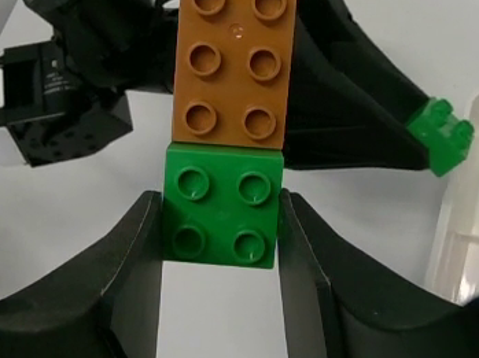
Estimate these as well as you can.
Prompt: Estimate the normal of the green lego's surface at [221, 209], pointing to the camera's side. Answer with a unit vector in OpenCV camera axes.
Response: [0.04, 0.19, -0.98]

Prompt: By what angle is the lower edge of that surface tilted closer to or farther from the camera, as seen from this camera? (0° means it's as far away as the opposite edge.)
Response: 14 degrees farther

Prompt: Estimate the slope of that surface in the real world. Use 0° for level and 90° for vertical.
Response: 43 degrees

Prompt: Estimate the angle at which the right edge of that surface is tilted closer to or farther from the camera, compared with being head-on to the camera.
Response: 0 degrees

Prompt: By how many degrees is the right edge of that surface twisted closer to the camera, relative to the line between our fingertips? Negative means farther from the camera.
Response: -1

